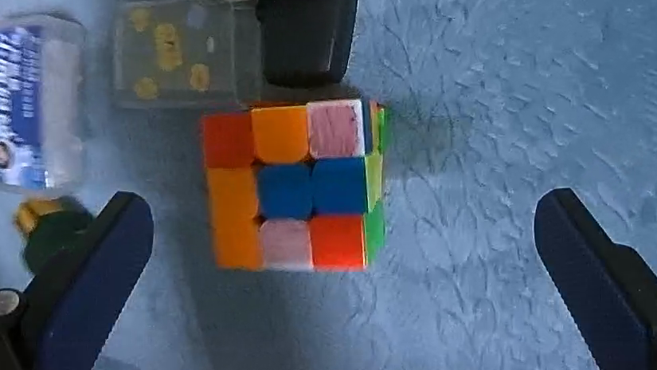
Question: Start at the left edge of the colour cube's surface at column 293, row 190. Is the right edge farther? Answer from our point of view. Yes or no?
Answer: No

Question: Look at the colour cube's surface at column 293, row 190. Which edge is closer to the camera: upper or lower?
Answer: Upper

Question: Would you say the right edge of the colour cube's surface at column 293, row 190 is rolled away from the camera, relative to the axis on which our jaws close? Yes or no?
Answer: No

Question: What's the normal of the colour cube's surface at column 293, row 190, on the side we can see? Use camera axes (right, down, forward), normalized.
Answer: x=-0.21, y=0.15, z=-0.97

